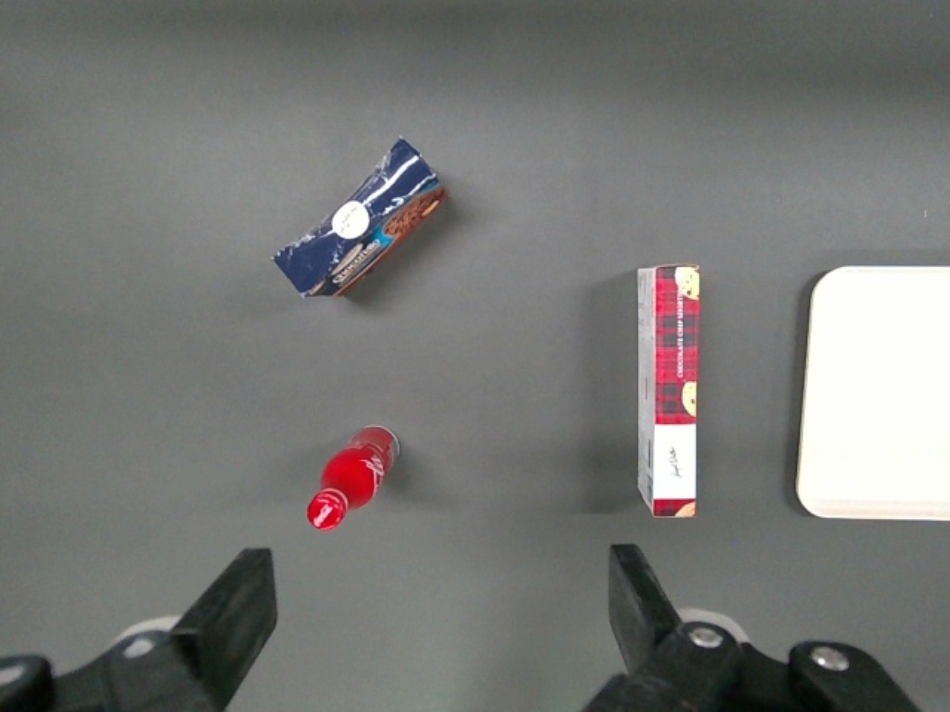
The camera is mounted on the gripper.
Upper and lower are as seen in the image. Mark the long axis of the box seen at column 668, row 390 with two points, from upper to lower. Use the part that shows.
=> column 670, row 264 and column 665, row 517
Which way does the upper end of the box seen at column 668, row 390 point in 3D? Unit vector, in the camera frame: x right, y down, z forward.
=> [-0.02, -0.99, -0.12]
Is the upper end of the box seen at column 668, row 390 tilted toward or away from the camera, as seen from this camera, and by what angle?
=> 10 degrees toward the camera
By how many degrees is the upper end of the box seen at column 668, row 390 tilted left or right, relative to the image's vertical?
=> 1 degree right
